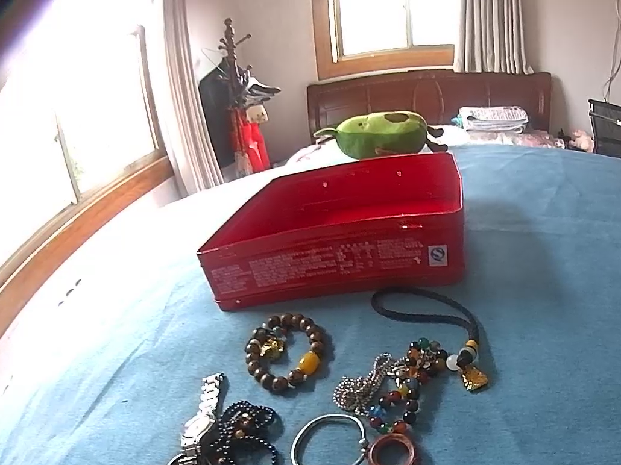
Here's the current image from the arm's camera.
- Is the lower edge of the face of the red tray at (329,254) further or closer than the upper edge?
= Further.
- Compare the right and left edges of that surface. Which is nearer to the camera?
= Right.
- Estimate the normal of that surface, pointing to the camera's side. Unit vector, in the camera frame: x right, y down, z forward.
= (-0.26, 0.40, -0.88)
